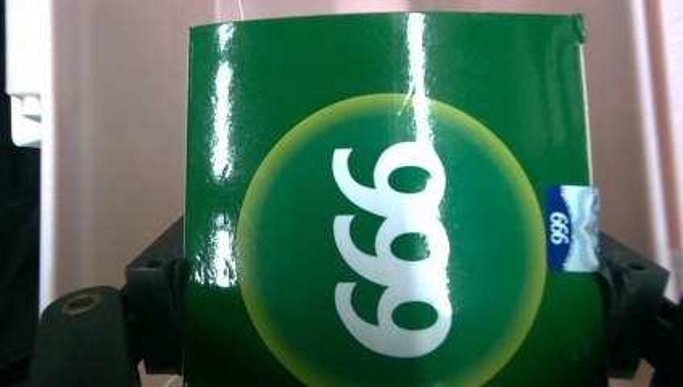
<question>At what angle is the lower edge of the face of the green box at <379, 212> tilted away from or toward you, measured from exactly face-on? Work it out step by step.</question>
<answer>Normal (right, down, forward): (-0.02, 0.00, -1.00)
Result: 3° away</answer>
